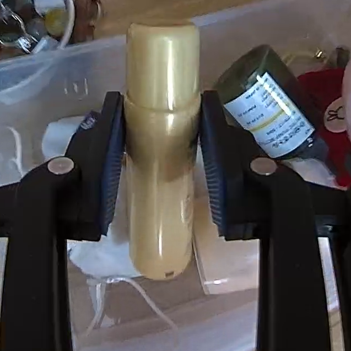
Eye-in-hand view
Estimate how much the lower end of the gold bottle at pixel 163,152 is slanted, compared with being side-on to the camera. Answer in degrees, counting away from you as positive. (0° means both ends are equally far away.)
34
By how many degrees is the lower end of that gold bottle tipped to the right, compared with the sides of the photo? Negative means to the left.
-1
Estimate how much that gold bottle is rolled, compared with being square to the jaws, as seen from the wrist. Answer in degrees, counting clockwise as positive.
0
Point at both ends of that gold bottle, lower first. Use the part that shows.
160,279 and 165,22
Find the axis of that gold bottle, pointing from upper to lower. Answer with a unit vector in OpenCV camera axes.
(-0.03, 0.84, 0.54)
